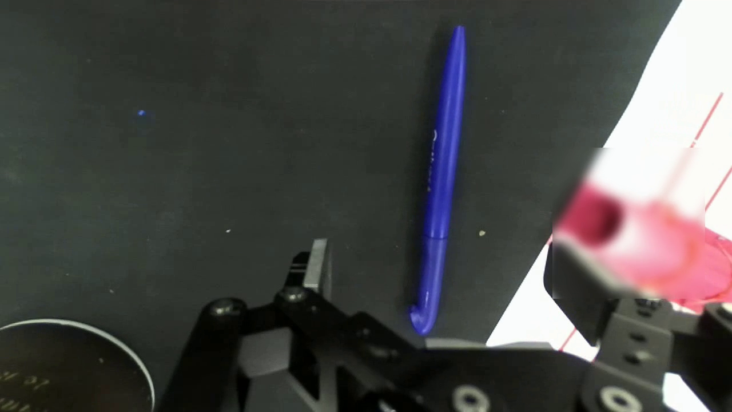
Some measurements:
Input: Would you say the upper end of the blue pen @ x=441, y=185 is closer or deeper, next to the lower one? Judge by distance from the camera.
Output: closer
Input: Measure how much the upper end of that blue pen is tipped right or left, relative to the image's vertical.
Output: 7° right
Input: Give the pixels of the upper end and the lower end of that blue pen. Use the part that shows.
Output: x=459, y=25 and x=424, y=335
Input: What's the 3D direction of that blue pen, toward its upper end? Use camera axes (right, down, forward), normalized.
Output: (0.06, -0.95, -0.29)
